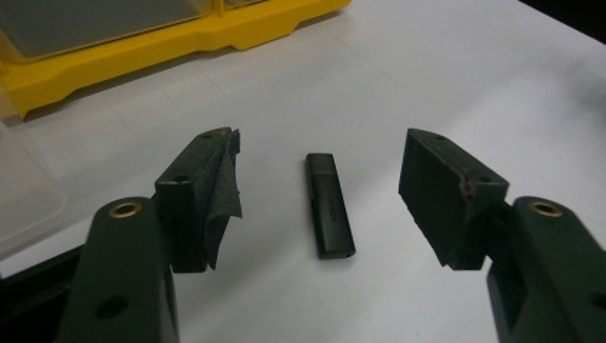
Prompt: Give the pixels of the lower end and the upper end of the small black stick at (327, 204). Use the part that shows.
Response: (336, 258) and (319, 151)

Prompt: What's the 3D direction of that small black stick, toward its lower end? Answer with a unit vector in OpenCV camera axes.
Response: (0.10, 0.82, -0.56)

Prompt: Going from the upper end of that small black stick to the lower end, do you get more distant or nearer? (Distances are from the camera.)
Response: nearer

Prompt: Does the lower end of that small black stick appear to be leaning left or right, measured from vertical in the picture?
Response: right

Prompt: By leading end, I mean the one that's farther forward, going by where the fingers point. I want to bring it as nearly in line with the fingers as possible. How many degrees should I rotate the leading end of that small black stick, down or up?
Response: turn it 38 degrees down

